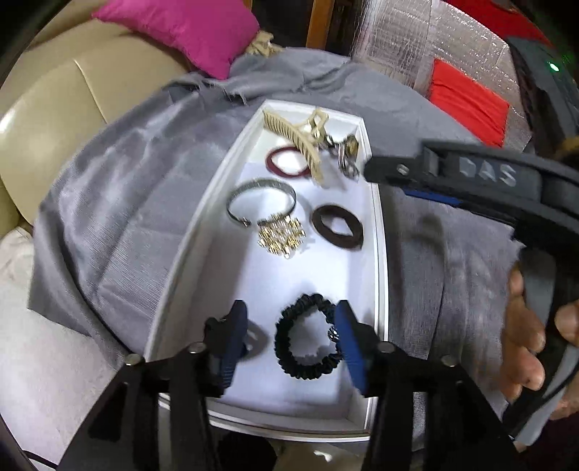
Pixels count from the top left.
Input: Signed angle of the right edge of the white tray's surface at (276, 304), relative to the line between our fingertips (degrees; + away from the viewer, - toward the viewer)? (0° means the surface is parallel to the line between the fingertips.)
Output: 4
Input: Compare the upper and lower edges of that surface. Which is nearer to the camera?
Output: Lower.
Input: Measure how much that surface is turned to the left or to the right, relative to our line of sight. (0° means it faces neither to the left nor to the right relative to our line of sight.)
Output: 2° right.
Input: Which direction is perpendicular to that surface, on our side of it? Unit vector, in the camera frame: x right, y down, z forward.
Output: [0.09, -0.55, -0.83]
